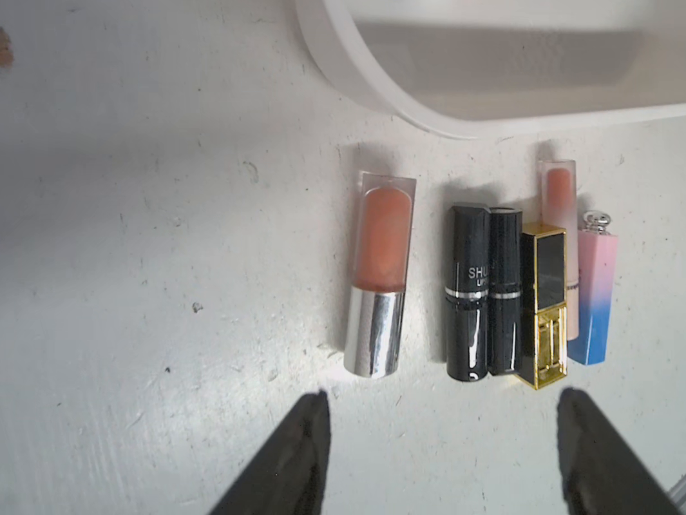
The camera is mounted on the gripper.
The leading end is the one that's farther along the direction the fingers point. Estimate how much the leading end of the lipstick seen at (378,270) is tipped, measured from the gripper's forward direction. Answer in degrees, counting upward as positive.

58

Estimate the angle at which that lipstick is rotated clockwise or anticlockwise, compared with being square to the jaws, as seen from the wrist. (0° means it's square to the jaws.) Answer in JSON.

{"direction": "clockwise", "degrees": 7}

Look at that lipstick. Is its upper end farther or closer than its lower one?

Closer.

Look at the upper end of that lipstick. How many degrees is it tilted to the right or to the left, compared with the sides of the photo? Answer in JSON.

{"direction": "right", "degrees": 5}

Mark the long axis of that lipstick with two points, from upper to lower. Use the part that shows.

(387,175) and (369,377)

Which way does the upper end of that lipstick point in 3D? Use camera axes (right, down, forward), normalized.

(0.09, -0.99, -0.15)

